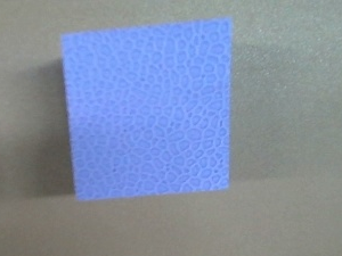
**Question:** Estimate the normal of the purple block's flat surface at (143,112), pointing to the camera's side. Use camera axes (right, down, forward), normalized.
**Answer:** [0.15, 0.06, -0.99]

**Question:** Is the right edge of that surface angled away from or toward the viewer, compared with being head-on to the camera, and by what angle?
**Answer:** 5 deg away

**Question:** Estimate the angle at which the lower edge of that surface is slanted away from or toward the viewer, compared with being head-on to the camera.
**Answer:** 2 deg away

